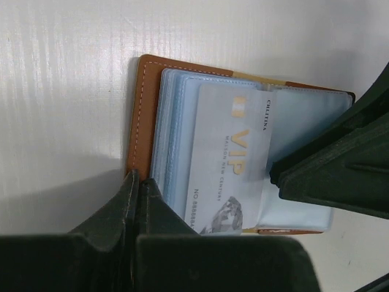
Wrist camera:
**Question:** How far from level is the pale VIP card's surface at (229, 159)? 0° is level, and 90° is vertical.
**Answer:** 4 degrees.

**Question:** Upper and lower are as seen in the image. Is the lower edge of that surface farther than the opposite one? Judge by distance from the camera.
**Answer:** Yes.

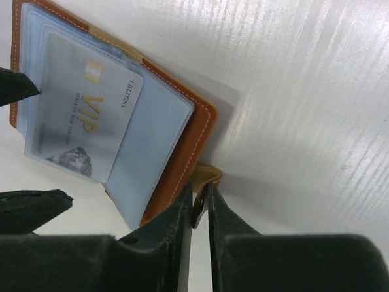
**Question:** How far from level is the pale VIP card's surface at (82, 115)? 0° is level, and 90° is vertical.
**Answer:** 18 degrees.

